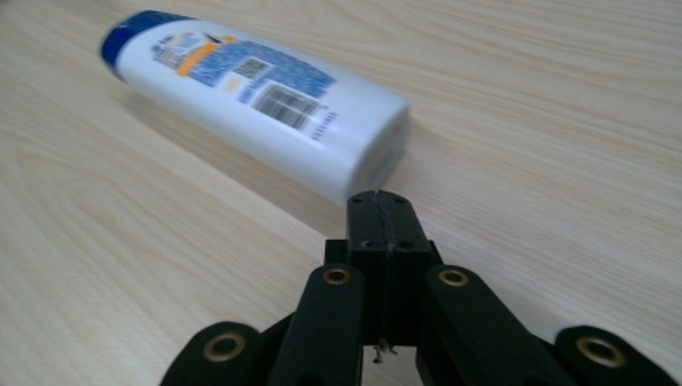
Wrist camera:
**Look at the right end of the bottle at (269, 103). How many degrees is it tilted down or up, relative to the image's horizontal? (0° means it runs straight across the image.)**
26 degrees down.

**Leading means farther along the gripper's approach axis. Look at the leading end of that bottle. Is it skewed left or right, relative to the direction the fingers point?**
Left.

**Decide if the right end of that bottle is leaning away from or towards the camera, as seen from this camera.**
Towards the camera.

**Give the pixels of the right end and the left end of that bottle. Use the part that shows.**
(396, 166) and (109, 24)

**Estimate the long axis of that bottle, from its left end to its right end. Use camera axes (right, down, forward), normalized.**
x=0.81, y=0.46, z=-0.36

